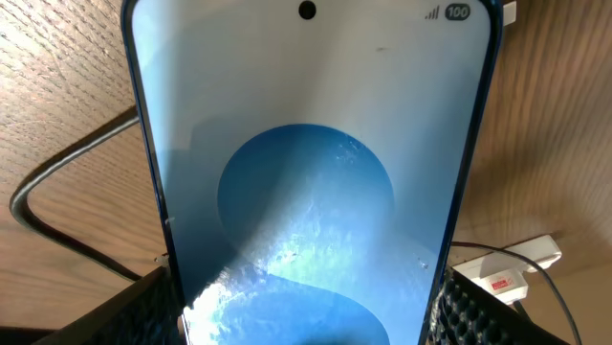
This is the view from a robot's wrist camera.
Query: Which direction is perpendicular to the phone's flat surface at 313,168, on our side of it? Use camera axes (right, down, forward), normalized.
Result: [-0.04, 0.40, -0.92]
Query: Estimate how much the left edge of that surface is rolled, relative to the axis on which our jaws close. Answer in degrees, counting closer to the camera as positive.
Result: -2
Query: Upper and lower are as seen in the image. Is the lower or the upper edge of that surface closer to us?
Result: upper
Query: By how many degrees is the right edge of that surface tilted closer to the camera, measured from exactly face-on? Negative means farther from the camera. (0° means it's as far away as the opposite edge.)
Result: 1
